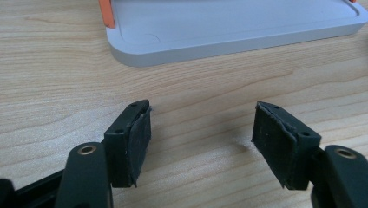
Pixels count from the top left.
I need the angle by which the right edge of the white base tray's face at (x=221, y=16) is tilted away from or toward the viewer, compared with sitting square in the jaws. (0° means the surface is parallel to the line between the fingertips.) away by 5°
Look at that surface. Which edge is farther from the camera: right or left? right
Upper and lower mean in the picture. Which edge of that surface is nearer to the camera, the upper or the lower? lower
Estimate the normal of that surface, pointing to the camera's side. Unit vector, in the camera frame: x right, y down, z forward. [0.08, -0.56, -0.82]
